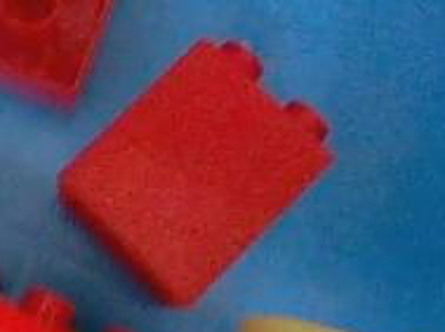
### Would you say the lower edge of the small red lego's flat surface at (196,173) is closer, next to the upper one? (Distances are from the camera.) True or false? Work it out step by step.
Normal (right, down, forward): x=0.19, y=-0.17, z=-0.97
Result: true

